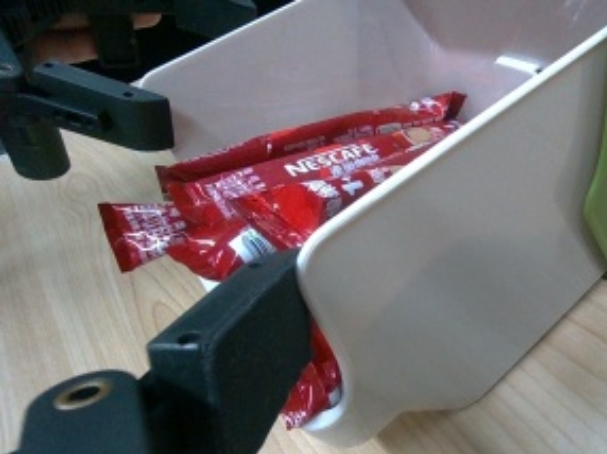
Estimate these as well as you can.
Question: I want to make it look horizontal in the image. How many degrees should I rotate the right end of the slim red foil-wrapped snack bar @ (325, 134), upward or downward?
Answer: Turn it 14° downward

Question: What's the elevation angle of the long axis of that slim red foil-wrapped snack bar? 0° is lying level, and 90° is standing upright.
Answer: 13°

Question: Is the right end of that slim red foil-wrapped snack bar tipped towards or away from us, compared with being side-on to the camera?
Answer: Away from us

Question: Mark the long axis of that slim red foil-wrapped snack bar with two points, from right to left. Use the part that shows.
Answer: (466, 100) and (168, 172)

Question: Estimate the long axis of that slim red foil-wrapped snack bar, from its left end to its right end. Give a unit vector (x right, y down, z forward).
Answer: x=0.93, y=-0.32, z=0.16

